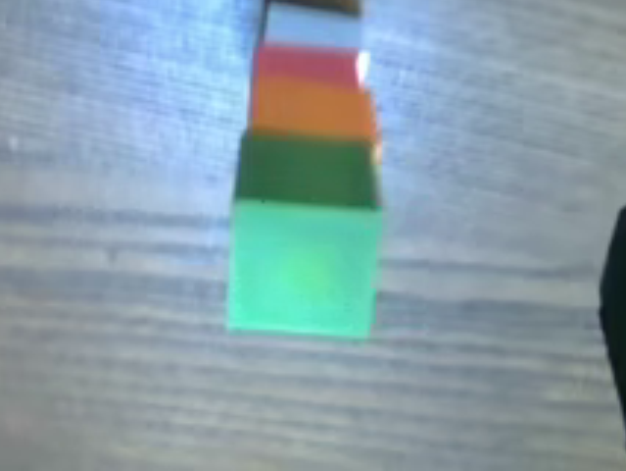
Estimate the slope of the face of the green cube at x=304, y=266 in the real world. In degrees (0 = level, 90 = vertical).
2 degrees

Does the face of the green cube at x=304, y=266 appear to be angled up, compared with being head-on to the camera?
nope

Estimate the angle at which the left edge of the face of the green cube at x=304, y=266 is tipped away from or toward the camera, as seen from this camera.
toward the camera by 1 degree

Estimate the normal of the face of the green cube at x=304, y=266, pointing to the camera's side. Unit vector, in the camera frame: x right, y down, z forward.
(0.02, 0.50, -0.86)

